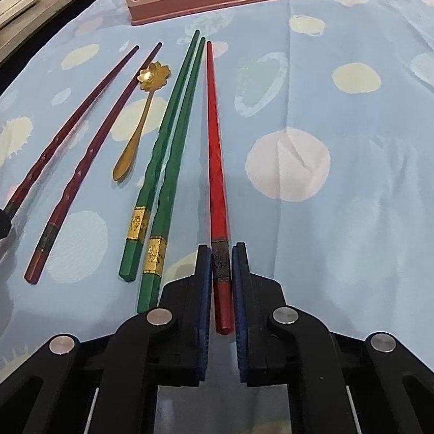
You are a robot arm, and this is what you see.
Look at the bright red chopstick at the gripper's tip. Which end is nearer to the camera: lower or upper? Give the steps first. Ends: lower (226, 335); upper (208, 41)
Axis, upper to lower (right, down, forward): (0.05, 0.81, -0.59)
Result: lower
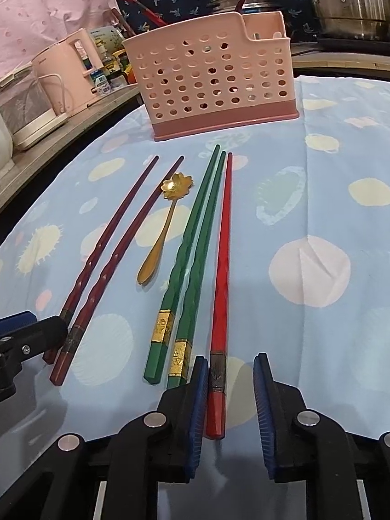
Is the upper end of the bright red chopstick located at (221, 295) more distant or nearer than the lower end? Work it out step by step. Ends: upper (230, 152); lower (214, 438)
Axis, lower to upper (right, down, forward): (0.11, -0.73, 0.68)
Result: more distant
